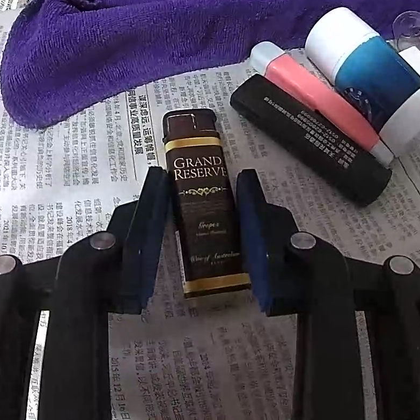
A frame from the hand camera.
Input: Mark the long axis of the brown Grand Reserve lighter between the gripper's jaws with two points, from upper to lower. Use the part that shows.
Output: (189, 108) and (217, 293)
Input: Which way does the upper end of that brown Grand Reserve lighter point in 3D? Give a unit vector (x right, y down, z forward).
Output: [-0.15, -0.95, 0.28]
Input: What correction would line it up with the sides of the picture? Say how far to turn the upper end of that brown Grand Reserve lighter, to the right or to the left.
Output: Turn it right by 8 degrees.
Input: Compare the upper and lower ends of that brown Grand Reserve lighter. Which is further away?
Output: Upper.
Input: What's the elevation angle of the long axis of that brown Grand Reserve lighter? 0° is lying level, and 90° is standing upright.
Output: 1 degree.
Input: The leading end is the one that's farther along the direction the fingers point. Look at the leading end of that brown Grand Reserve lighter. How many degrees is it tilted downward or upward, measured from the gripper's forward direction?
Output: Up by 38 degrees.
